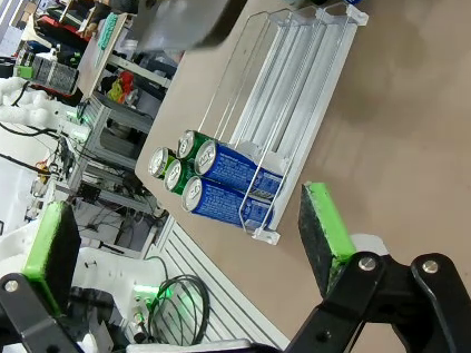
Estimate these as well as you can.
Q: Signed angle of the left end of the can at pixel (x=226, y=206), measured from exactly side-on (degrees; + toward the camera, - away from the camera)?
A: 30
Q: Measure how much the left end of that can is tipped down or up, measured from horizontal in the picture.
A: up by 17 deg
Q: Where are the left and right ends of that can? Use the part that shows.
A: (x=183, y=192) and (x=270, y=219)
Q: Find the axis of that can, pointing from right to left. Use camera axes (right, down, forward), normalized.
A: (-0.82, -0.29, -0.49)
